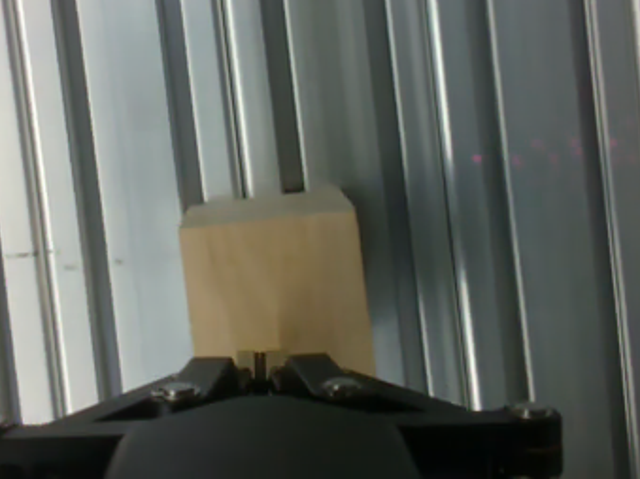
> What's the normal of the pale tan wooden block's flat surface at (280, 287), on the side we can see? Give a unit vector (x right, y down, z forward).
[0.06, 0.12, -0.99]
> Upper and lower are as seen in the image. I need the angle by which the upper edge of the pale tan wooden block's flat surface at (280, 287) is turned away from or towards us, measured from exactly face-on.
10° towards us
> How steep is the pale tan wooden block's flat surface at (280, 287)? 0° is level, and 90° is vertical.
3°
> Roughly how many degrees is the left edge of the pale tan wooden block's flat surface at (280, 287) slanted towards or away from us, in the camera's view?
1° towards us
